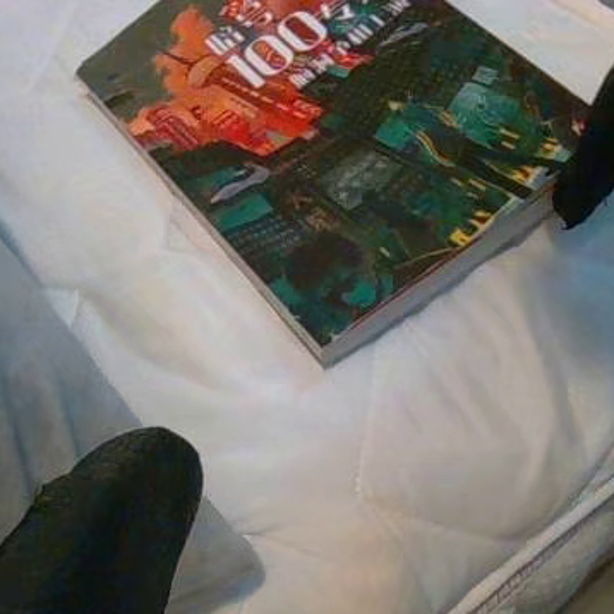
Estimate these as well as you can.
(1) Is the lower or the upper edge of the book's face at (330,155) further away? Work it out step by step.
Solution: Normal (right, down, forward): (-0.19, -0.46, -0.87)
Result: upper
